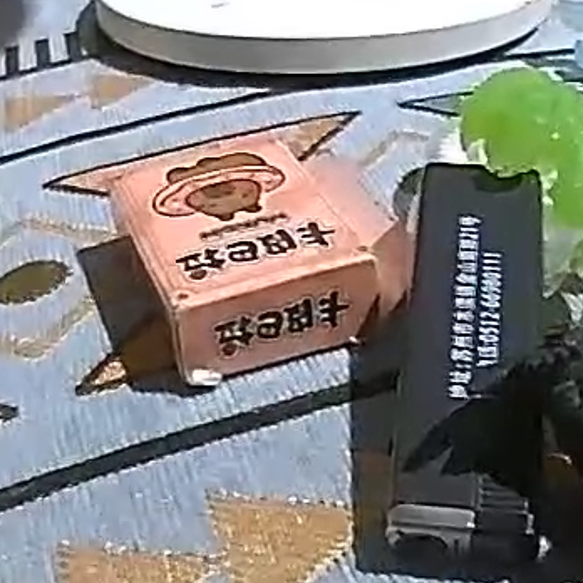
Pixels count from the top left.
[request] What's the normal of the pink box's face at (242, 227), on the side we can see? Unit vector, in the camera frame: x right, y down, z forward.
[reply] (-0.05, -0.81, -0.59)
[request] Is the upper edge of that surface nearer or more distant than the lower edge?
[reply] more distant
